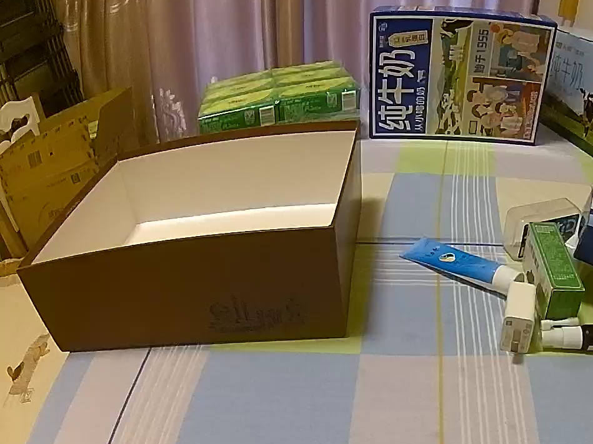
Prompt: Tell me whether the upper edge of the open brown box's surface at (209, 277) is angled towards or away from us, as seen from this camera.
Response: Towards

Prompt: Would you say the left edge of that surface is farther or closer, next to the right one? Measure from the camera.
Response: Farther

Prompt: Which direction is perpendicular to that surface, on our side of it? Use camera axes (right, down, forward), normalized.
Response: [-0.16, 0.53, -0.83]

